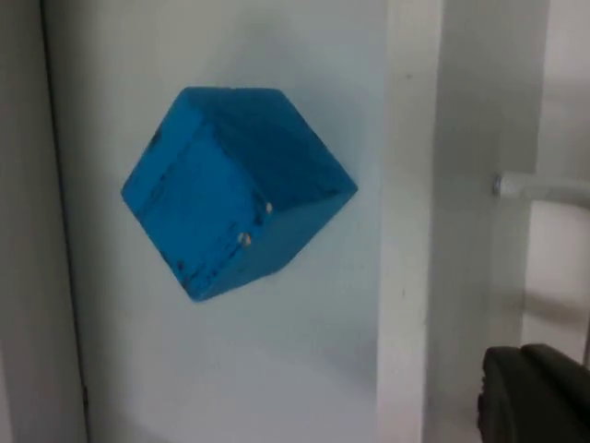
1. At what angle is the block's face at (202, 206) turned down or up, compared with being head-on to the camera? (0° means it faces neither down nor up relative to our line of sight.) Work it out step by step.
Normal (right, down, forward): x=-0.62, y=0.14, z=-0.77
Result: 11 deg down
